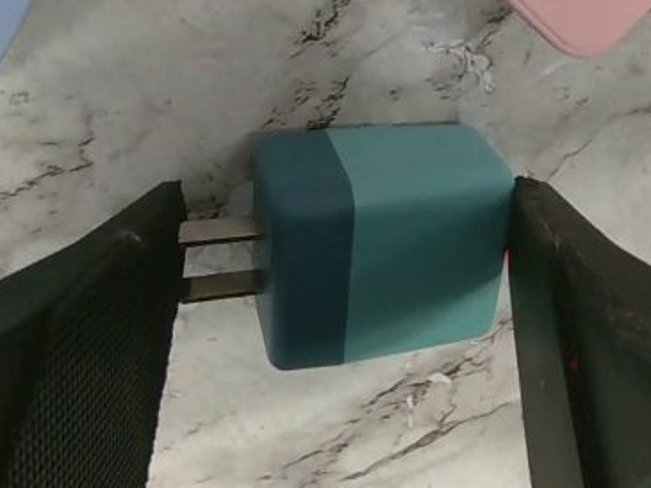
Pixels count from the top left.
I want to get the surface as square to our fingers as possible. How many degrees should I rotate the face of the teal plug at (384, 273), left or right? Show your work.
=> Normal (right, down, forward): (0.24, 0.53, -0.81)
Fingers: (0.03, -0.87, 0.49)
Result: turn it 19° left
